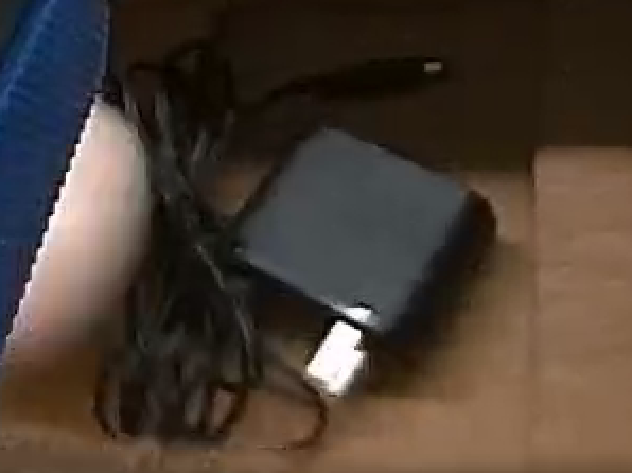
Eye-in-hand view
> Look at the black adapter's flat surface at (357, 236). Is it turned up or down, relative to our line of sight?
Up
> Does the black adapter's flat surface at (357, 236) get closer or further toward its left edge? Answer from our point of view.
Further
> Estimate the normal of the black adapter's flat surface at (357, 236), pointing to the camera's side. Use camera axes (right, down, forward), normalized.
(-0.24, -0.32, -0.92)
